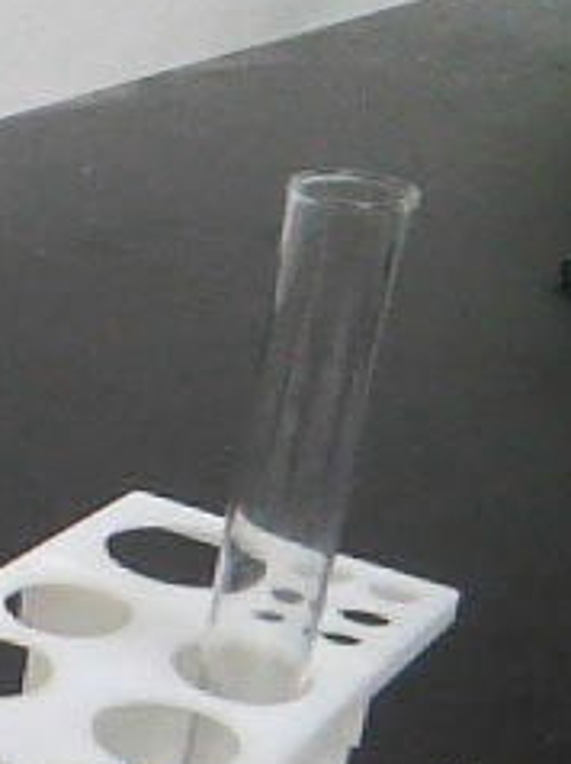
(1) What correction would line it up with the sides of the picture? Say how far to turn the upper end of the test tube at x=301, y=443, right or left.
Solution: turn it left by 12 degrees
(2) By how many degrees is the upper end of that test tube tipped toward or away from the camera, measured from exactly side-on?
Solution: toward by 24 degrees
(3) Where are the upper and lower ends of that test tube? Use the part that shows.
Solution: x=358, y=171 and x=248, y=701
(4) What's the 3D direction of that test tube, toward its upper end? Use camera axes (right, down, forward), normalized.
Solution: [0.15, -0.92, -0.37]
